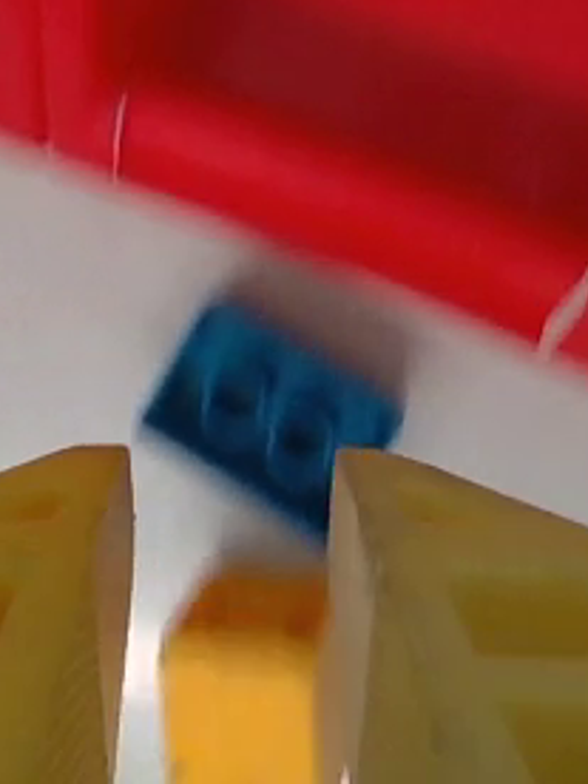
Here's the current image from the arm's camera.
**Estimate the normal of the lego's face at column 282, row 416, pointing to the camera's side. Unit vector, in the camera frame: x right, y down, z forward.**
(-0.14, 0.22, -0.96)

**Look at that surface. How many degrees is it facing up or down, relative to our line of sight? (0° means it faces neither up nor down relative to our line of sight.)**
down by 14°

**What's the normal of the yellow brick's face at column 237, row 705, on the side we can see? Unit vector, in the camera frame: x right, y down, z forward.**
(-0.10, 0.29, -0.95)

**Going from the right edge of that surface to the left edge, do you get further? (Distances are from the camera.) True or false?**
true

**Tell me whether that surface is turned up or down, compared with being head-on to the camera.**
down

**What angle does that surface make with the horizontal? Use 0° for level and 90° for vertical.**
3°

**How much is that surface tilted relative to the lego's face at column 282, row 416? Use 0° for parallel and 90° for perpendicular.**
5°

